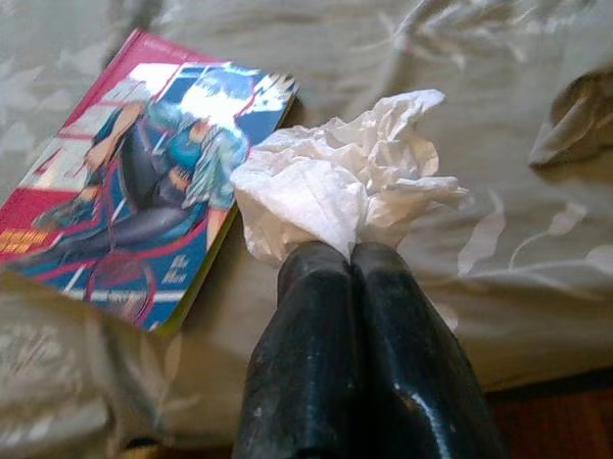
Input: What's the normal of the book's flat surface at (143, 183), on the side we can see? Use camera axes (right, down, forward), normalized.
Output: (0.00, -0.34, -0.94)
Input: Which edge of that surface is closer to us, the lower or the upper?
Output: Lower.
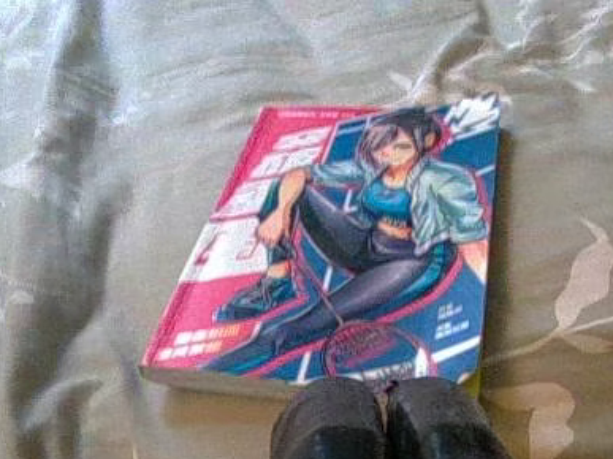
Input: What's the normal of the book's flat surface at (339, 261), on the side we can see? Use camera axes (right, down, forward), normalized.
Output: (-0.18, -0.74, -0.64)
